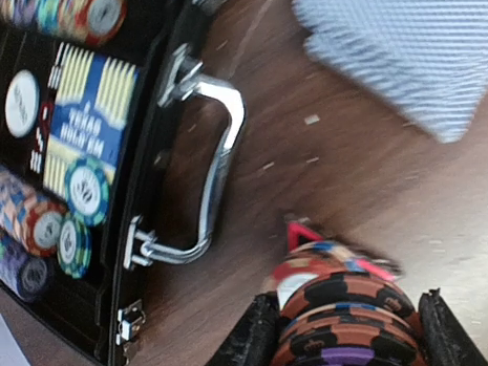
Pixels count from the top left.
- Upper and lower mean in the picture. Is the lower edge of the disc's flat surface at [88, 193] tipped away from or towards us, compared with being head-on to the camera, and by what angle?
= Away by 11 degrees
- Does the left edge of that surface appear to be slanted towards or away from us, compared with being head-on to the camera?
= Away
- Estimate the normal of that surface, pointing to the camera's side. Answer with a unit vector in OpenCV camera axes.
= x=-0.35, y=0.12, z=-0.93
